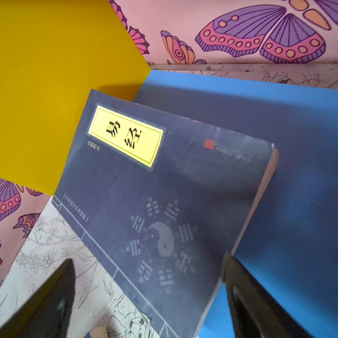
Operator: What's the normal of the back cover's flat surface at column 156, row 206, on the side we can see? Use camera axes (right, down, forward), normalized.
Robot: x=-0.48, y=-0.15, z=-0.87
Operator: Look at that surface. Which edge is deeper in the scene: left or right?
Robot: The left edge
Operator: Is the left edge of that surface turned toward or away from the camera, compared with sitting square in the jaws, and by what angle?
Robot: 35° away from the camera
